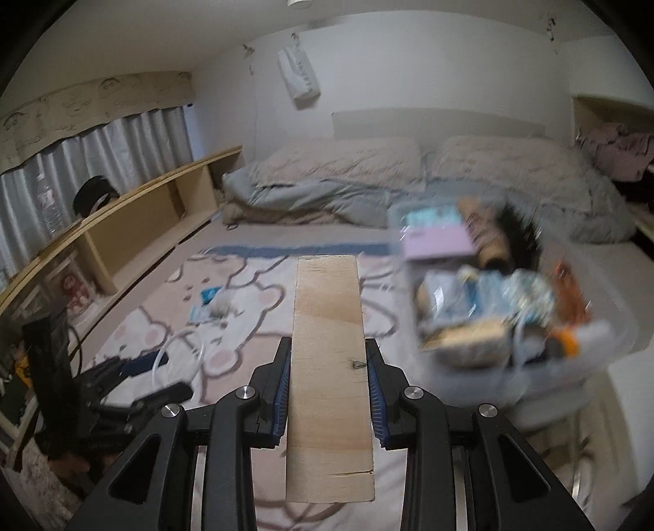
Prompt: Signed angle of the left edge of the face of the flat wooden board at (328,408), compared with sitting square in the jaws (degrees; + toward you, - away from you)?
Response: -3

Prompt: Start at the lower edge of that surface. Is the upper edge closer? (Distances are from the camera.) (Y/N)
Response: N

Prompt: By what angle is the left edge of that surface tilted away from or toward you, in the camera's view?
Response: Away by 3°.

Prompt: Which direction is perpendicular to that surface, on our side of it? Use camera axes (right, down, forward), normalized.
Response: x=-0.05, y=-0.74, z=-0.67

